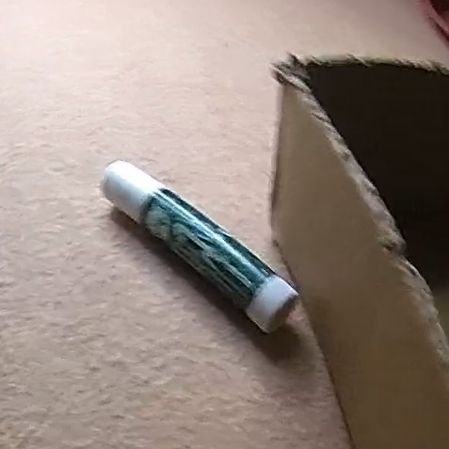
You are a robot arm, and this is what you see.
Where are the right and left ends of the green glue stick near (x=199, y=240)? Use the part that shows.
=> (x=287, y=318) and (x=104, y=171)
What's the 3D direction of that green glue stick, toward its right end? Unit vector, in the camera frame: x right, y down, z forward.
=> [0.73, 0.54, -0.41]
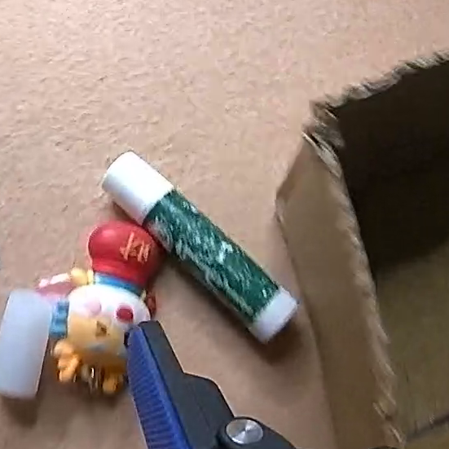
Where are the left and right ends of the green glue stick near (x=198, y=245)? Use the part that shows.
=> (x=112, y=163) and (x=282, y=329)
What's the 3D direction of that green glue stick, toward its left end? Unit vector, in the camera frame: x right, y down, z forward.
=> [-0.73, -0.67, 0.11]
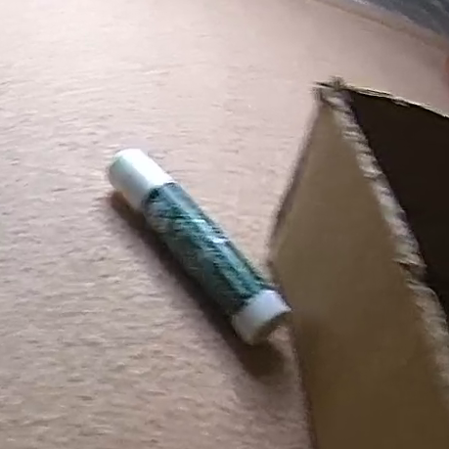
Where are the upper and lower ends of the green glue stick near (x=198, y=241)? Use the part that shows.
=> (x=115, y=157) and (x=272, y=332)
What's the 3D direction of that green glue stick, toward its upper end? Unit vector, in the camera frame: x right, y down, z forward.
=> [-0.64, -0.66, 0.39]
